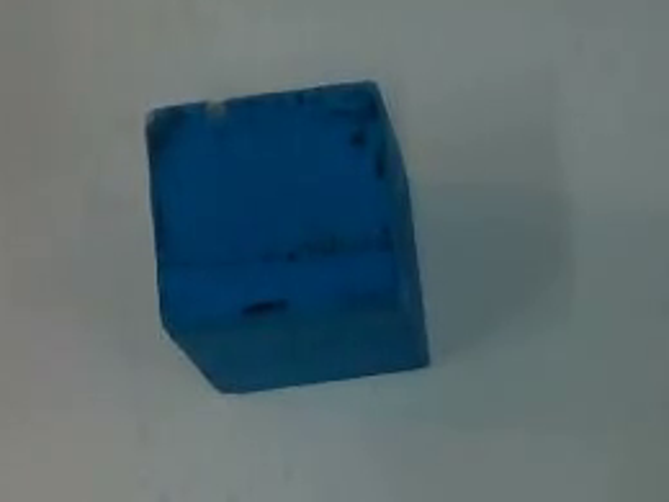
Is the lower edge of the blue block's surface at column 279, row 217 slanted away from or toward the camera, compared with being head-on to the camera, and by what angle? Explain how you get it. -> Normal (right, down, forward): x=-0.13, y=-0.37, z=-0.92
Result: 23 degrees toward the camera
